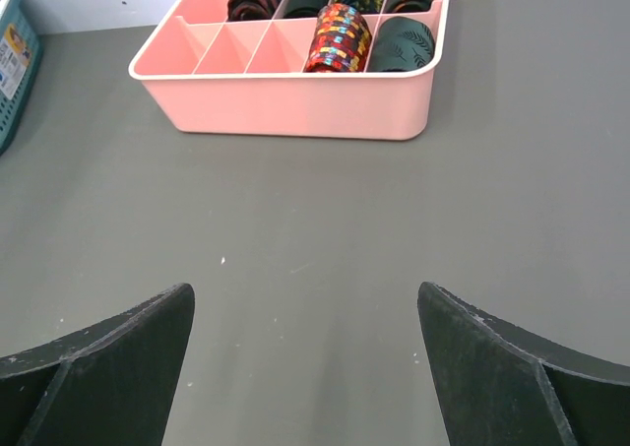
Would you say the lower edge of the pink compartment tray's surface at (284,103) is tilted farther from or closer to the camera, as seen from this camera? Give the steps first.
Normal (right, down, forward): [-0.21, 0.88, -0.43]
Result: farther from the camera
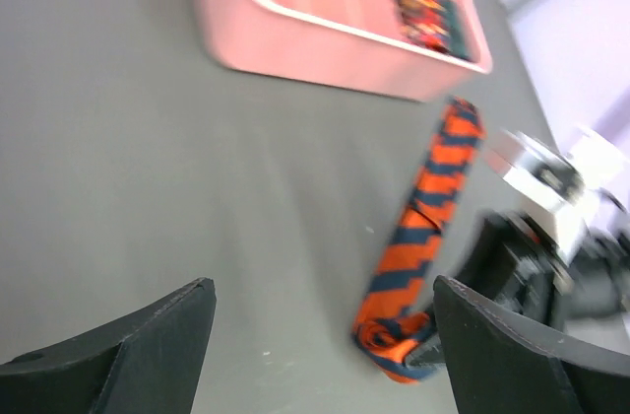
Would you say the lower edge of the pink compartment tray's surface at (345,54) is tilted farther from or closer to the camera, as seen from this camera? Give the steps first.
Normal (right, down, forward): [0.18, 0.97, -0.14]
Result: farther from the camera
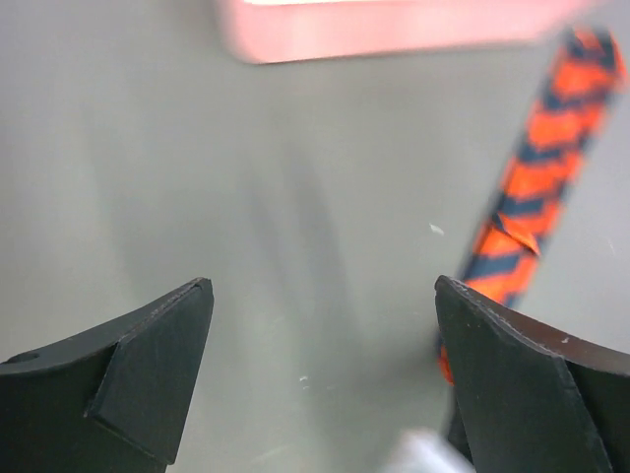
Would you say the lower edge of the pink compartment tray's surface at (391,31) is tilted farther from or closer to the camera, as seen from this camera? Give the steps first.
Normal (right, down, forward): [0.18, 0.98, 0.04]
Result: farther from the camera
